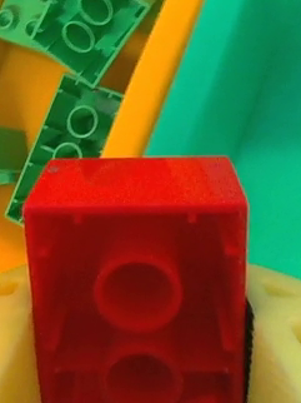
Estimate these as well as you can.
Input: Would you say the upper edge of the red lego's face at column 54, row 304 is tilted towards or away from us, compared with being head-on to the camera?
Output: Towards.
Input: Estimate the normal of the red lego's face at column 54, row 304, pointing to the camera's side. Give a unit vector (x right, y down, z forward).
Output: (0.02, 0.38, -0.92)
